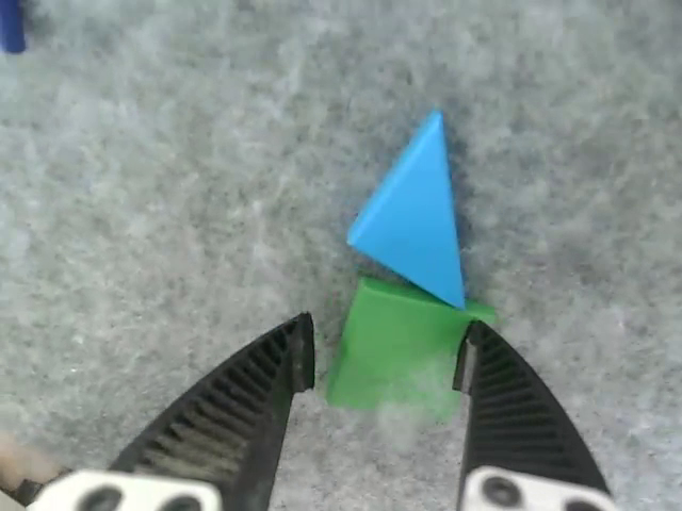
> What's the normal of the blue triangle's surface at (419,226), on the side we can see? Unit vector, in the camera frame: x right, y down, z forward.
[0.02, 0.42, -0.91]
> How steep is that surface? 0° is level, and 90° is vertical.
3°.
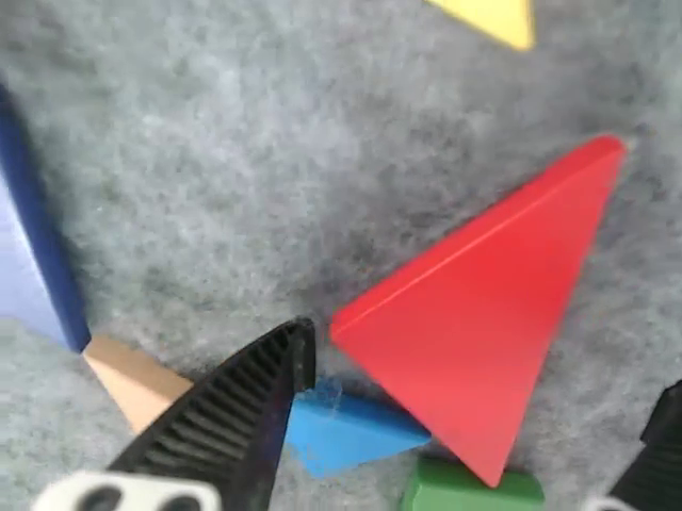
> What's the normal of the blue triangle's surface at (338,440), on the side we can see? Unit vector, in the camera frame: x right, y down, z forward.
[-0.08, 0.52, -0.85]
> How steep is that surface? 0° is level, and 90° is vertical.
4°.
